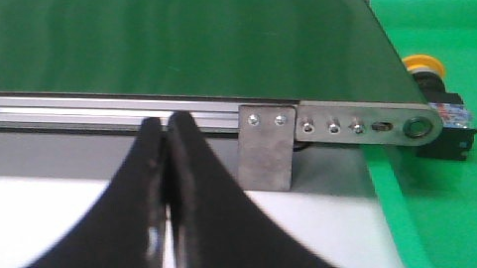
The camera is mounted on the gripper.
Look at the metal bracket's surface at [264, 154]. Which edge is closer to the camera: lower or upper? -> upper
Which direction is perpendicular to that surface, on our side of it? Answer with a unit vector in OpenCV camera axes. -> x=-0.02, y=0.65, z=-0.76
